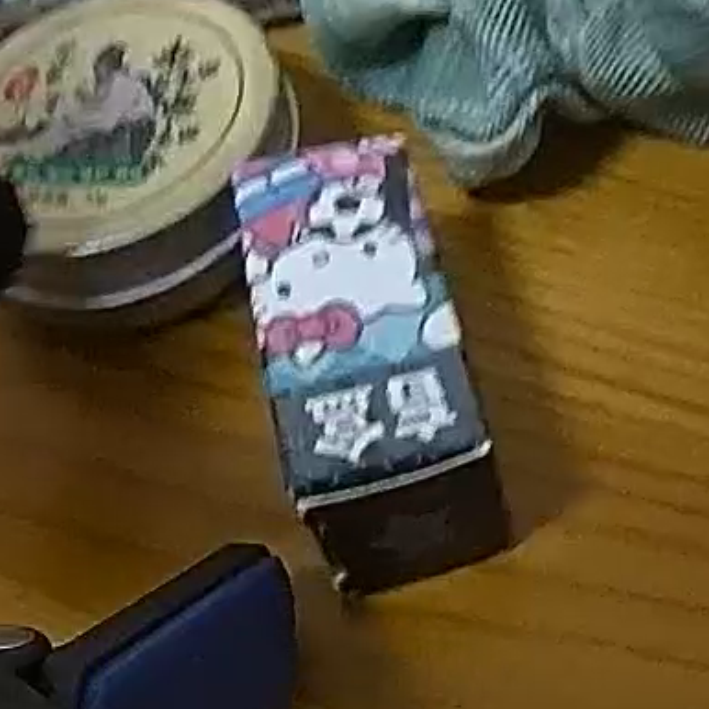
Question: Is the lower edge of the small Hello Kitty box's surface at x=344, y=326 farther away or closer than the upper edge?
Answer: Closer

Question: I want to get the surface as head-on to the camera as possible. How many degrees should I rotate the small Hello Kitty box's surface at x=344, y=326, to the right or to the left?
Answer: Turn it 12° to the right

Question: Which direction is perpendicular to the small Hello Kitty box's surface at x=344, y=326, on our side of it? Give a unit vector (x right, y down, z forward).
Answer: [-0.16, -0.57, -0.80]

